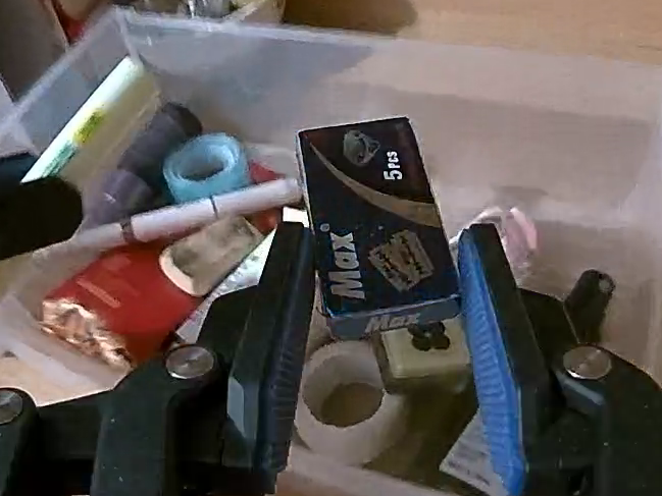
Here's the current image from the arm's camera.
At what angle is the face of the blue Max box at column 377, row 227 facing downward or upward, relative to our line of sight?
30 degrees upward
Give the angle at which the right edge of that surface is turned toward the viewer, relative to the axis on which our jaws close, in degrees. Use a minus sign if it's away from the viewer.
0
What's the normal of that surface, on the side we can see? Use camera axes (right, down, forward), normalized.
(-0.05, -0.47, -0.88)
